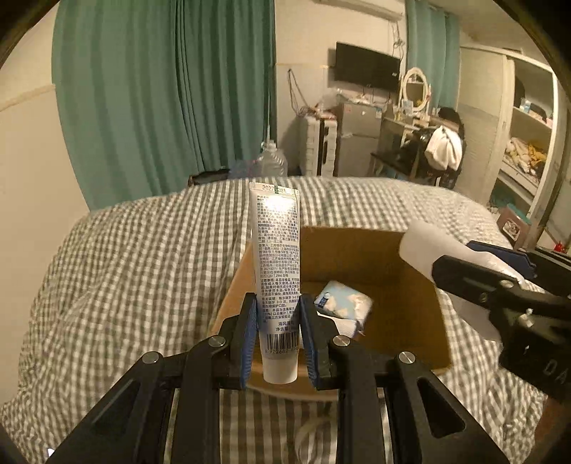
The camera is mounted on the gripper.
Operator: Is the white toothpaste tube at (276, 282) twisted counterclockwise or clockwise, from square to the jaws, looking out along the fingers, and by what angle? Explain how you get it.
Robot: Ends: upper (272, 180); lower (281, 383)
Axis, lower to upper (right, down, forward): (-0.05, -0.98, 0.18)
Fingers: (-0.05, -0.21, 0.98)
Result: 3 degrees counterclockwise.
